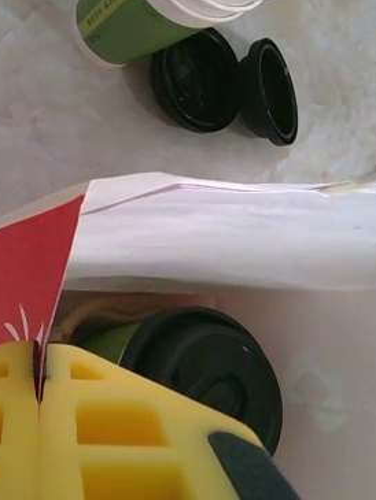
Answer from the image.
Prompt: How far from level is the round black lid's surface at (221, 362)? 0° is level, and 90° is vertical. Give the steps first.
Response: Normal (right, down, forward): (0.63, 0.06, -0.78)
Up: (0.63, -0.08, -0.77)
Result: 8 deg

